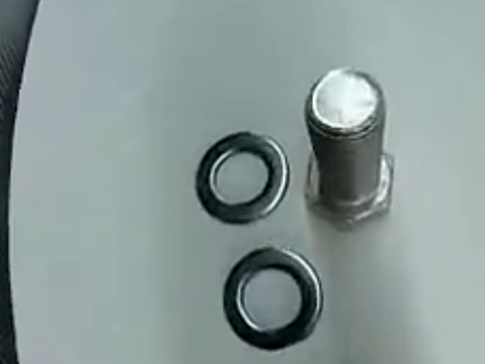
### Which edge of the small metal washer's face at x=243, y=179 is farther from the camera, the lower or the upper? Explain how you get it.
Normal (right, down, forward): (-0.26, -0.33, -0.91)
Result: Upper.

